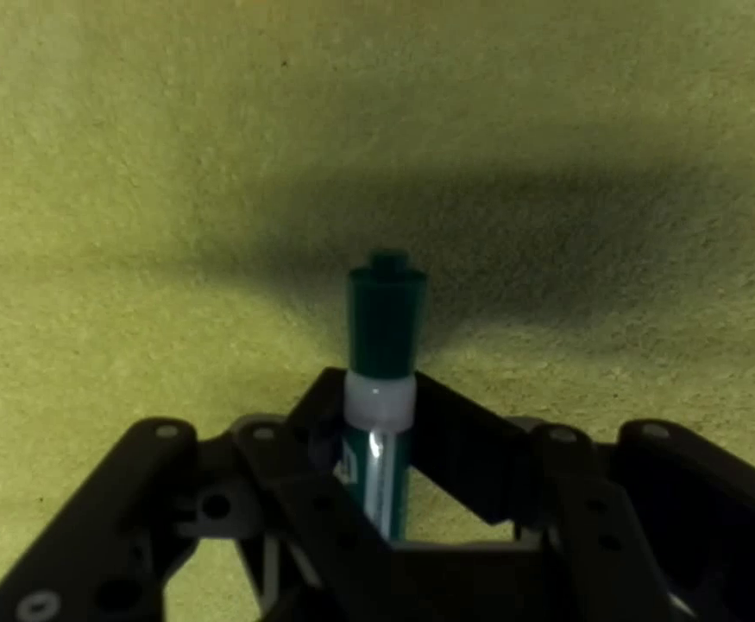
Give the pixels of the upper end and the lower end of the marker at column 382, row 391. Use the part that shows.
column 389, row 250 and column 376, row 539
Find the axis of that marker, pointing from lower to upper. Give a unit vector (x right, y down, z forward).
x=0.04, y=-0.98, z=-0.20
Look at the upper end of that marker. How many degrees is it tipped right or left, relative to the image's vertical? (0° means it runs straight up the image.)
right by 3 deg
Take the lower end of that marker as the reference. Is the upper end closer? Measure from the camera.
yes
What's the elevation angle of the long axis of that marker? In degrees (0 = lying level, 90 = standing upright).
6 deg
